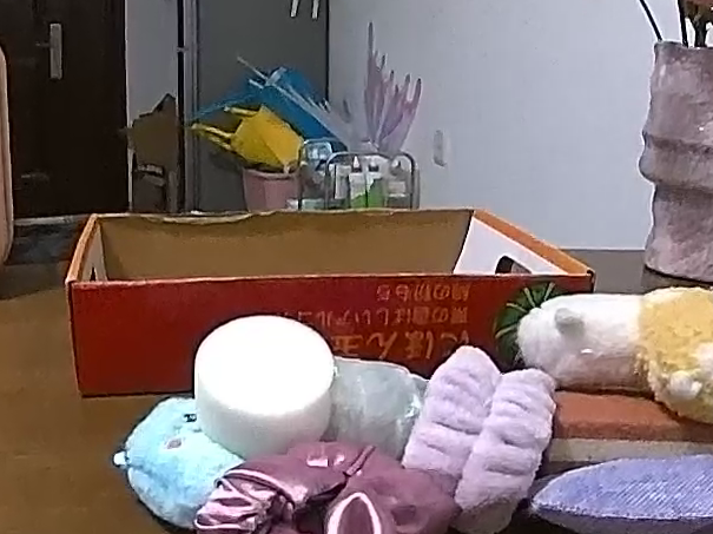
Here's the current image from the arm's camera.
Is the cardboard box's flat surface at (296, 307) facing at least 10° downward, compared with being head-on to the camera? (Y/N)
Y
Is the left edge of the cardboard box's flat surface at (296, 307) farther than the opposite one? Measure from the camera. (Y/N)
N
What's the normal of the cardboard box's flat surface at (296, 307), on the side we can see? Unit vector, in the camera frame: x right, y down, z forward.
(0.21, 0.29, -0.93)
